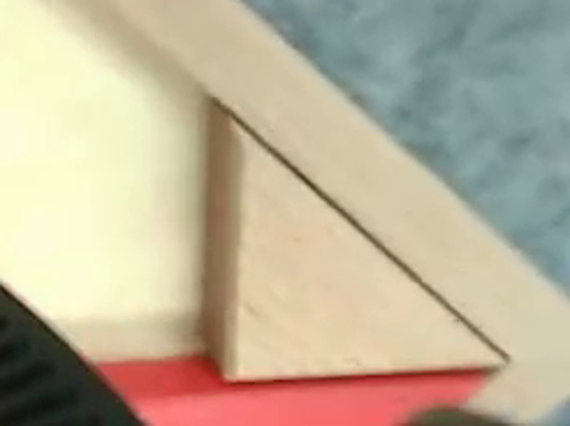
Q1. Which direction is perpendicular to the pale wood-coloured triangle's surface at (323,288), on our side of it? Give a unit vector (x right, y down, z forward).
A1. (0.34, 0.42, -0.84)

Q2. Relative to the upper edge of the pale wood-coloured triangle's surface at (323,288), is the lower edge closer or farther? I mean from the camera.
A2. farther

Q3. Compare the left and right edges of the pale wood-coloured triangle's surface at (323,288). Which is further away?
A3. right

